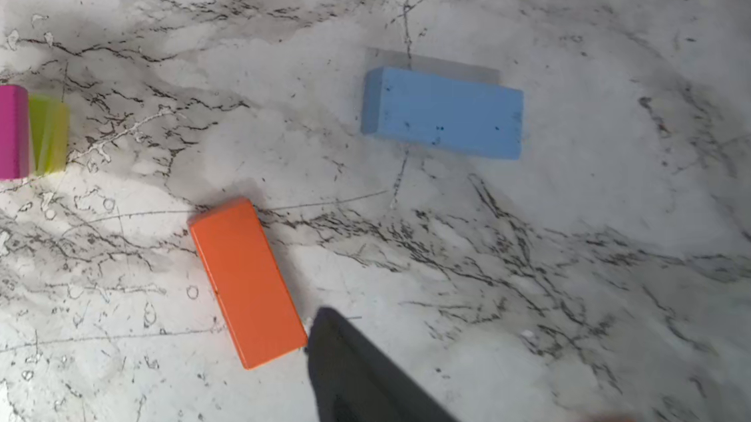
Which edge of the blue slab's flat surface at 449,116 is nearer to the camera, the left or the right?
The left edge.

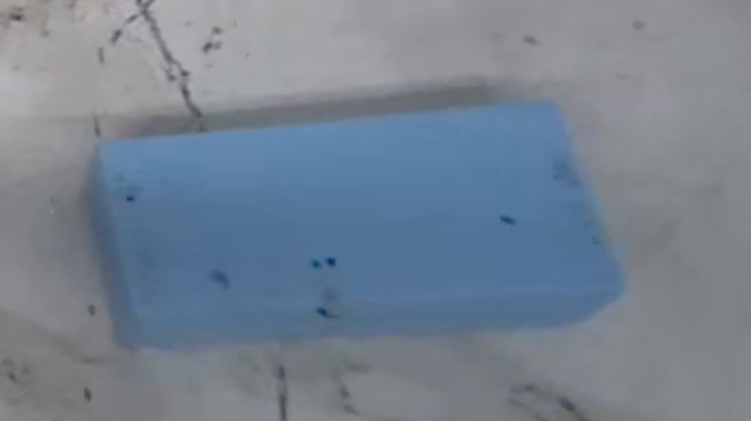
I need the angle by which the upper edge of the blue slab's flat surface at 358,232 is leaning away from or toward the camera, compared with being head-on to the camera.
23 degrees away from the camera.

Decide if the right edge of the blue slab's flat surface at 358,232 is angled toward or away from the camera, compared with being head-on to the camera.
Away from the camera.

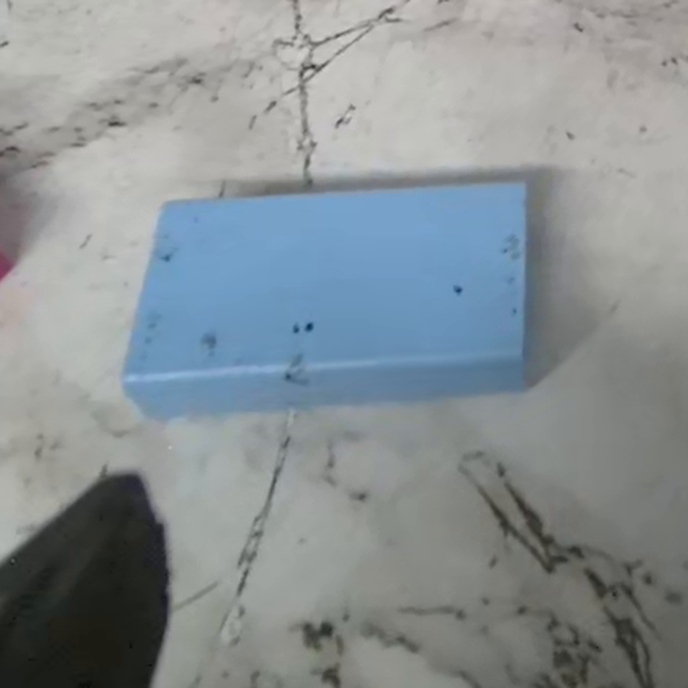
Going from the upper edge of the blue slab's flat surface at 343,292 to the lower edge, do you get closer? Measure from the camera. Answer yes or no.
Yes.

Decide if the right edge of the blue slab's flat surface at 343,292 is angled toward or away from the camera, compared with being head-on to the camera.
Toward the camera.

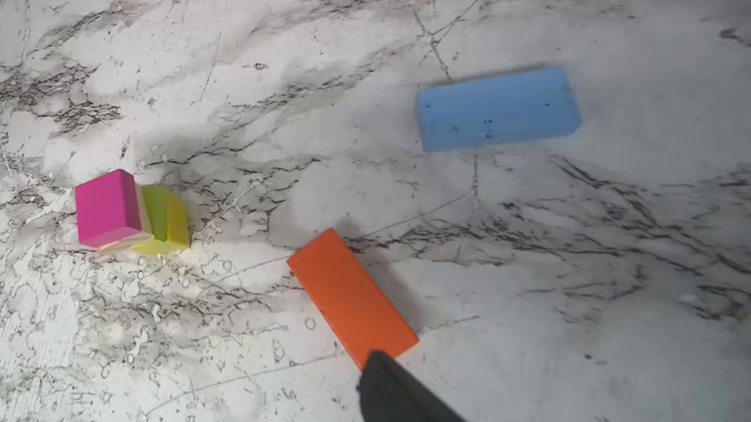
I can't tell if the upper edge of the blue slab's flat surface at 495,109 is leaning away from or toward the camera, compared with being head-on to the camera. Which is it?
Away from the camera.

